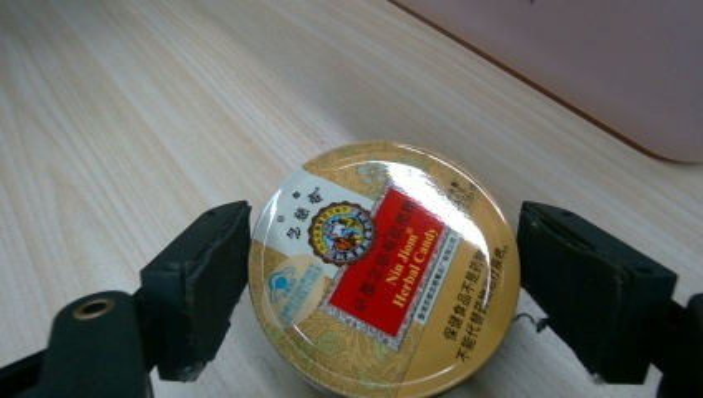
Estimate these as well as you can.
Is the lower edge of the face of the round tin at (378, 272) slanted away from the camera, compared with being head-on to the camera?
No.

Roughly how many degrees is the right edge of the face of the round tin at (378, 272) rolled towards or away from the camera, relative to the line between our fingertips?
4 degrees towards.

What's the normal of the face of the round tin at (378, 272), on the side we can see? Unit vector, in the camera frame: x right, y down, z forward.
[-0.07, -0.45, -0.89]

